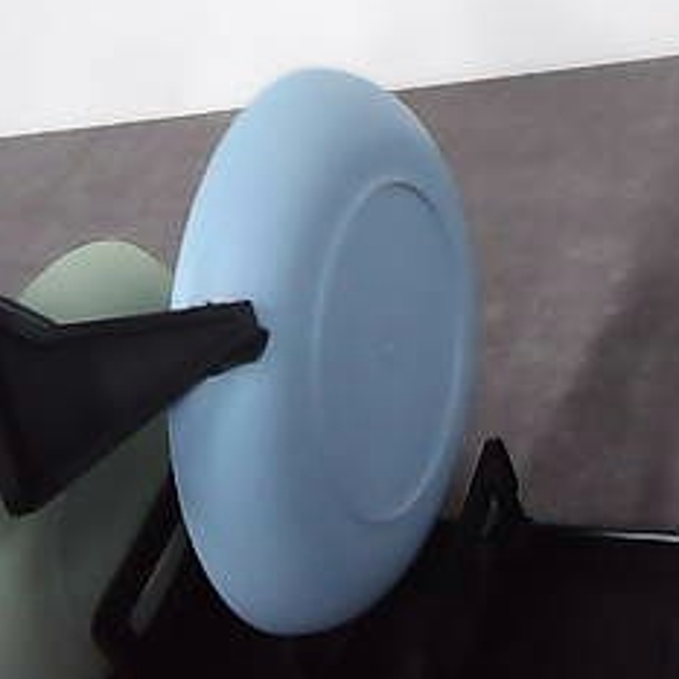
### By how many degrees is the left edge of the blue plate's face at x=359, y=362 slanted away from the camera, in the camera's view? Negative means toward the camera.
-60

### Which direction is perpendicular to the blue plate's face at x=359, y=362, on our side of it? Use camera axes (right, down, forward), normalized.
x=0.85, y=0.07, z=-0.52

